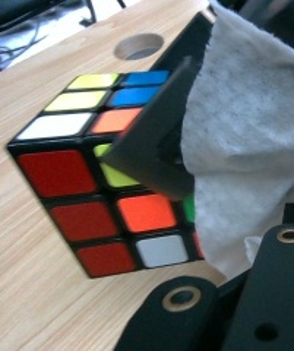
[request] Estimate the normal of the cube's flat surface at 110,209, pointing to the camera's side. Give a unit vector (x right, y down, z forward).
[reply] x=-0.13, y=0.58, z=-0.81
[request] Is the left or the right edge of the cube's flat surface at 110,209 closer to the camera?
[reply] right
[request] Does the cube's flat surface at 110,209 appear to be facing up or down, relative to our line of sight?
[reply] down
